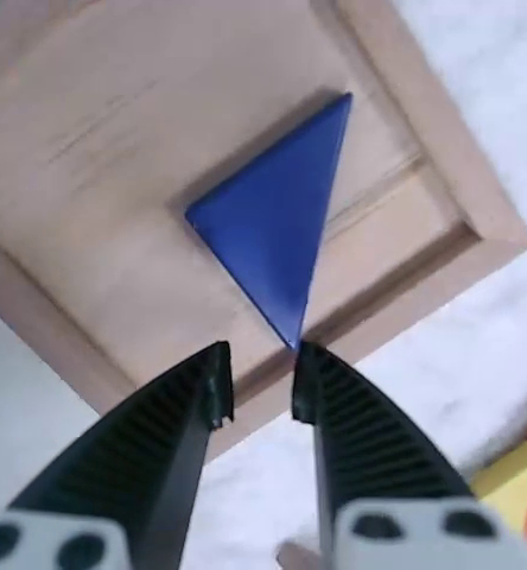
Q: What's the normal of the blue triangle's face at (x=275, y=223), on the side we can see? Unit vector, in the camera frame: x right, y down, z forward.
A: (0.03, 0.31, -0.95)
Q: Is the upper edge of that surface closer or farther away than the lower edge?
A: Closer.
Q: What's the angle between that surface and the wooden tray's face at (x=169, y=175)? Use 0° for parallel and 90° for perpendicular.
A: 3 degrees.
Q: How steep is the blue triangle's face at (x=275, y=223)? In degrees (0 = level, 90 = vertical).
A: 3 degrees.
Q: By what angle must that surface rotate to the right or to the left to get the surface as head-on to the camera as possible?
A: Turn it left by 3 degrees.
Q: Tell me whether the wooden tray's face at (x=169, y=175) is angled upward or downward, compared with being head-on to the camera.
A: Down.
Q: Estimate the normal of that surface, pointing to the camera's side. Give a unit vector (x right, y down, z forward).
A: (0.00, 0.34, -0.94)
